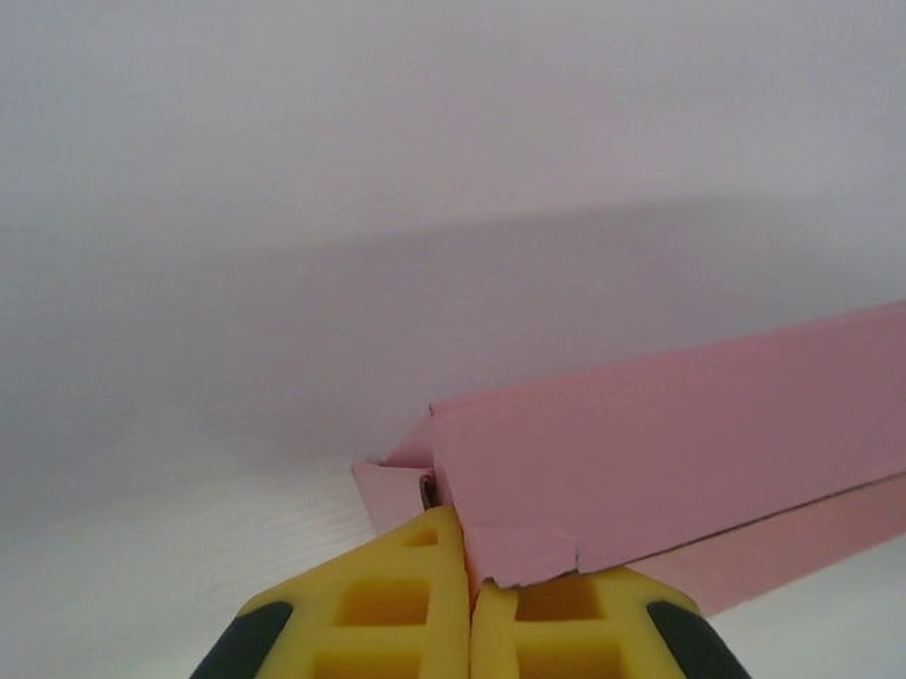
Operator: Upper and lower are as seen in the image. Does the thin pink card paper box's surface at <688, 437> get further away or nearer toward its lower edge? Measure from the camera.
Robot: nearer
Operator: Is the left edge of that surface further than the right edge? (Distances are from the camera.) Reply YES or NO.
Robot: NO
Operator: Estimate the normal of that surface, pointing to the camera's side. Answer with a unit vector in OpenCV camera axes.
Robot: [0.13, -0.66, -0.74]
